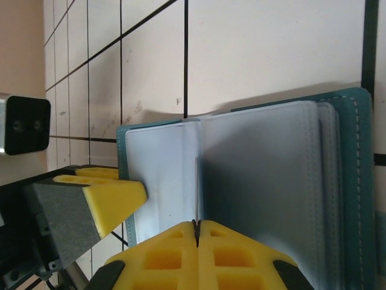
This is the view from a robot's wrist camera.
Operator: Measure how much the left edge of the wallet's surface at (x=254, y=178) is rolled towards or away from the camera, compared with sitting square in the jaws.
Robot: Away from the camera by 47 degrees
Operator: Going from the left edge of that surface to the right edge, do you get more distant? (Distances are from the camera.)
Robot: No
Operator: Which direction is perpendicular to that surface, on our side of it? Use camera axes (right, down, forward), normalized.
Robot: x=-0.74, y=0.06, z=-0.67
